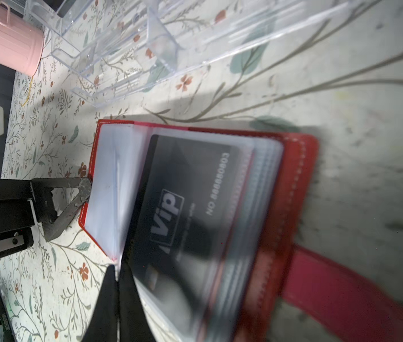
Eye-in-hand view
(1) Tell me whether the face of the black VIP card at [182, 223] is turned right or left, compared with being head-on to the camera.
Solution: left
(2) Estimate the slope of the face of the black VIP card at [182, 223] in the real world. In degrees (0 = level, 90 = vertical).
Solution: 2°
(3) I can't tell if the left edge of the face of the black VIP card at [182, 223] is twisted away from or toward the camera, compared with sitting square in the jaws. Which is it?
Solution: away
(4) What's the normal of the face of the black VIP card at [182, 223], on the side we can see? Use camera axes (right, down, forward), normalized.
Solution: [-0.45, -0.14, -0.88]
